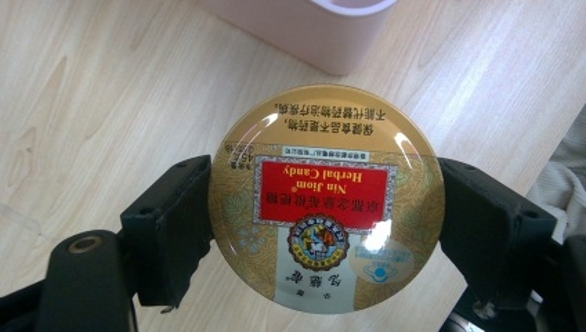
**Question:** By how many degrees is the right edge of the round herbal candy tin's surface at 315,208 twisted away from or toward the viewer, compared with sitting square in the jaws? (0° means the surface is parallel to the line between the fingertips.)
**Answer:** toward by 4°

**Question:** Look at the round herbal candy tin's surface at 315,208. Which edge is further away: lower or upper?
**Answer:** lower

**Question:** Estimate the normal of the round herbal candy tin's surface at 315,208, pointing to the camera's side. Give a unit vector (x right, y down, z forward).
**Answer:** [-0.08, 0.12, -0.99]

